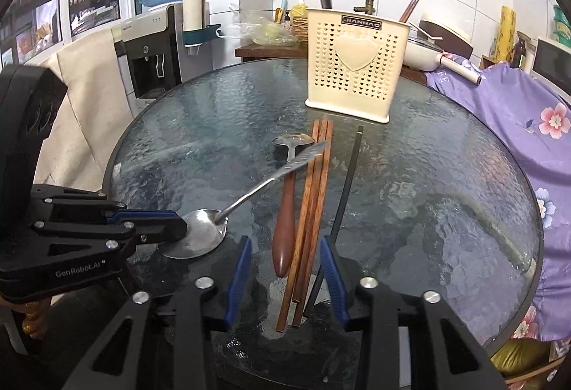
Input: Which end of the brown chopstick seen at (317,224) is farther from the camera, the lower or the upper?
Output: Upper
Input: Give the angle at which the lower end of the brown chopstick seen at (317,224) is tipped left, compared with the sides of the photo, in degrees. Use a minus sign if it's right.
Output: 9
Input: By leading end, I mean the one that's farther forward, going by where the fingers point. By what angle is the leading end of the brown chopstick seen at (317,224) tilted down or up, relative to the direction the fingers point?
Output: 30 degrees up
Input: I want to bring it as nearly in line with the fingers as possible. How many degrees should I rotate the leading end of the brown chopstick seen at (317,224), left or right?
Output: Turn it 15 degrees left
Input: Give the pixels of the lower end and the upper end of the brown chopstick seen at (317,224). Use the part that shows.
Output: (296,326) and (331,120)
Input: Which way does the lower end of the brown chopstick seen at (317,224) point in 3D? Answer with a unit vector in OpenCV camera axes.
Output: (-0.22, 0.72, -0.66)
